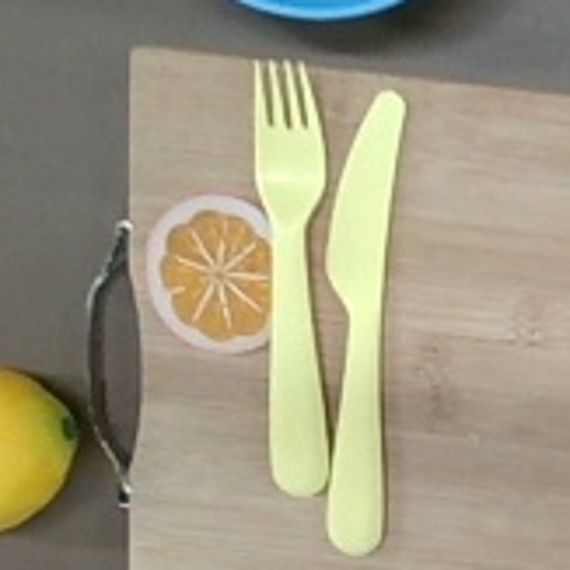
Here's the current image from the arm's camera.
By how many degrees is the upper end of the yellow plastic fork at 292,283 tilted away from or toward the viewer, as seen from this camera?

Toward by 6 degrees

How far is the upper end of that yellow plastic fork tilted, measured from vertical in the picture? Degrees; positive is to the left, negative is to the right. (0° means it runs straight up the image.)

2

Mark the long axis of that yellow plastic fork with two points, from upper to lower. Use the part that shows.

283,61 and 300,495

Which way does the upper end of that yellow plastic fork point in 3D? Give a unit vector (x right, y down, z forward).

x=-0.02, y=-0.99, z=-0.11

